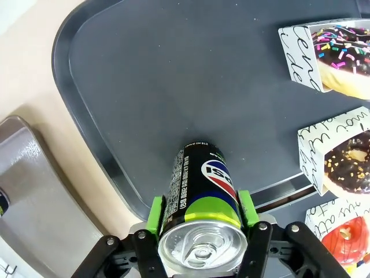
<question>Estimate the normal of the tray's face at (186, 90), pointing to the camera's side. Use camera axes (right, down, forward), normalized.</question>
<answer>[0.00, 0.42, -0.91]</answer>
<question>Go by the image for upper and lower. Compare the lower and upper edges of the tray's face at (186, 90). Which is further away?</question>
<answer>lower</answer>
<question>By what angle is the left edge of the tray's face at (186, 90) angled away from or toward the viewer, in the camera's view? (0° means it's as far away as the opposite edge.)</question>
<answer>0 degrees</answer>
